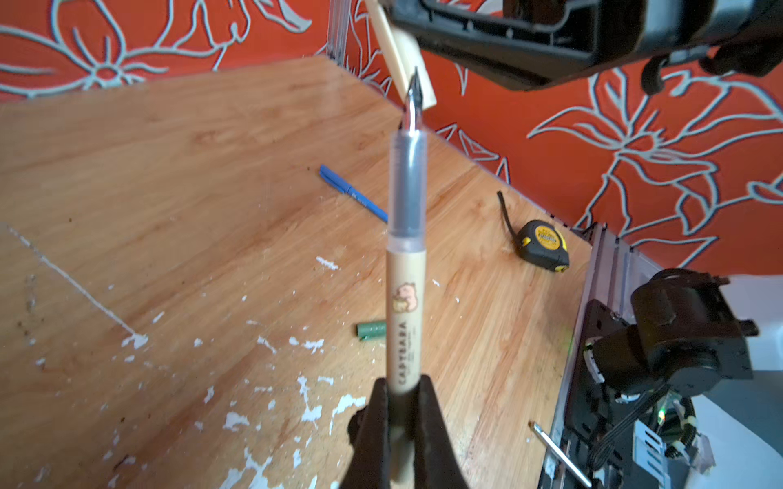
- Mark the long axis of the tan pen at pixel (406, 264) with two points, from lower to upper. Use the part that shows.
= (400, 482) and (411, 72)
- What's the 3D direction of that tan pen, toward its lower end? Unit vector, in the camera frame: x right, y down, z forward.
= x=-0.02, y=0.99, z=0.16
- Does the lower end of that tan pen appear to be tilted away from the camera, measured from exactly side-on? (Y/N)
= Y
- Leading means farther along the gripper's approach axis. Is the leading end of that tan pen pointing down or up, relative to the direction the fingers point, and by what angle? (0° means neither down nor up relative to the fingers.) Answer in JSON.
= {"direction": "up", "degrees": 71}
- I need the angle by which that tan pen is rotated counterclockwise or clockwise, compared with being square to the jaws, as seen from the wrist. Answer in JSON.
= {"direction": "clockwise", "degrees": 2}
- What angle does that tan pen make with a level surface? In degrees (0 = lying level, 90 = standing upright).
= 46°.
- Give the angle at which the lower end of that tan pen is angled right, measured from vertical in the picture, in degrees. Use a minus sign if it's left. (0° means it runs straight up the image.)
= -1
